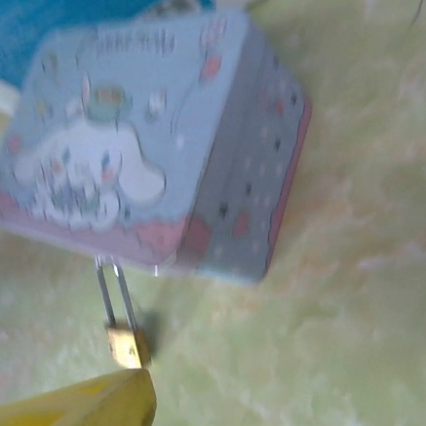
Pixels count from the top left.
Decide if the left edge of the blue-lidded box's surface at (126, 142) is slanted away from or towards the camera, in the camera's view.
away
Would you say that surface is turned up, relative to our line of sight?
yes
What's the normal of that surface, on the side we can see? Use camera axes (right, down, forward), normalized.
[-0.62, -0.26, -0.74]
